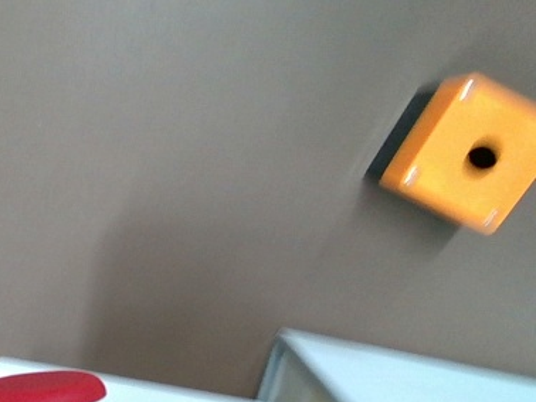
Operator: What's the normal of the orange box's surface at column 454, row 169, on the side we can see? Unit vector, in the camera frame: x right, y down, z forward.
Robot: [0.21, 0.10, -0.97]
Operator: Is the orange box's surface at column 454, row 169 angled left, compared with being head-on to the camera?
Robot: No.
